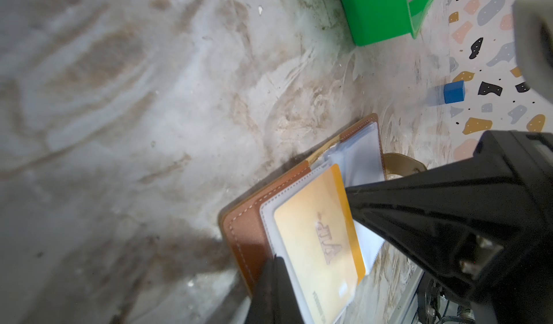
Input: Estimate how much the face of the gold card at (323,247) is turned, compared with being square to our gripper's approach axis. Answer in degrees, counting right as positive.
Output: 36
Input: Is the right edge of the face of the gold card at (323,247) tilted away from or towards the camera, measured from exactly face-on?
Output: away
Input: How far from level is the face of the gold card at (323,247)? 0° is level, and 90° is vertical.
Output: 7 degrees
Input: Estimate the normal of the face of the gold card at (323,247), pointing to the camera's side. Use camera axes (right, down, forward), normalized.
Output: [0.57, 0.03, -0.82]
